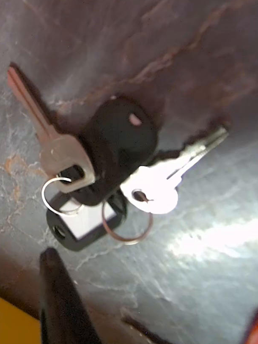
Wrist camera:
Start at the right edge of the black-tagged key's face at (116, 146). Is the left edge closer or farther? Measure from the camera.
Farther
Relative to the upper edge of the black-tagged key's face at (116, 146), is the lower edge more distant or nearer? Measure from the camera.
More distant
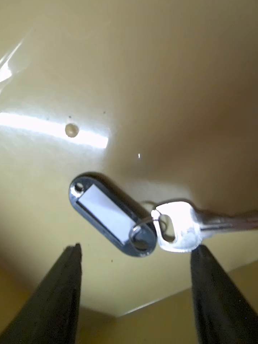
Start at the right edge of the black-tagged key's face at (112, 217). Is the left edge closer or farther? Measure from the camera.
Farther
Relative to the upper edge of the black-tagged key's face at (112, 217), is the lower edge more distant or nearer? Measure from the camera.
More distant
